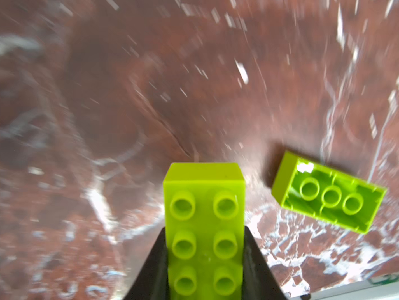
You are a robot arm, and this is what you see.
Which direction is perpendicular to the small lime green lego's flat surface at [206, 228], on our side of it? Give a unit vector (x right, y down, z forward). (0.01, 0.27, -0.96)
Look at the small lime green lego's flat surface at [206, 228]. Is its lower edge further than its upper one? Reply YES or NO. YES
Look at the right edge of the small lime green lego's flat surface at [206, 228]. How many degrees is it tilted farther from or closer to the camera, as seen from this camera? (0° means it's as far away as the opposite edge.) Farther by 3°.
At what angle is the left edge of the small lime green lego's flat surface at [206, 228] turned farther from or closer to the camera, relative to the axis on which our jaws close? Closer by 2°.
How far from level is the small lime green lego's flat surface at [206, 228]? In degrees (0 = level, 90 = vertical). 2°.
